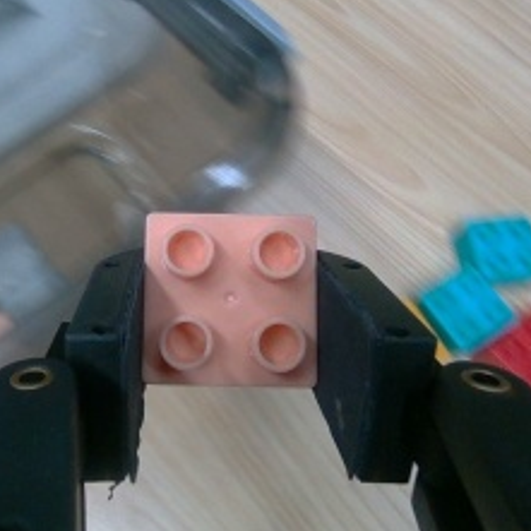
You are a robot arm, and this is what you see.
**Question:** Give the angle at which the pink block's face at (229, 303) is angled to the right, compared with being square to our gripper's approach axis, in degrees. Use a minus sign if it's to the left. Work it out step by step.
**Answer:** Normal (right, down, forward): x=0.14, y=-0.11, z=-0.98
Fingers: x=-0.17, y=-0.30, z=0.94
Result: -3

